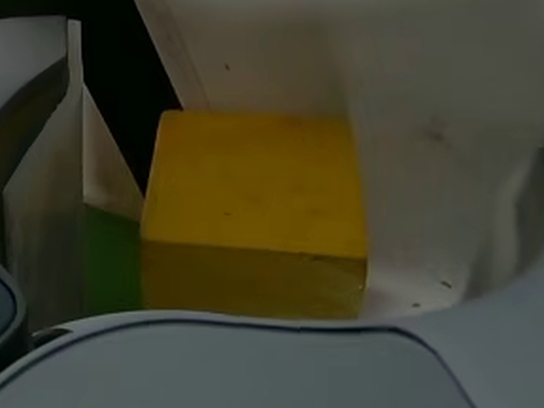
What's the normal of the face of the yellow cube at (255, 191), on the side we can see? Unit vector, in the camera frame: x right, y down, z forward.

(0.09, -0.71, -0.70)

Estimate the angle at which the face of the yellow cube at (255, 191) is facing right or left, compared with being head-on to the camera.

6 degrees right.

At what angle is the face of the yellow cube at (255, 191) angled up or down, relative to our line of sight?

46 degrees up.

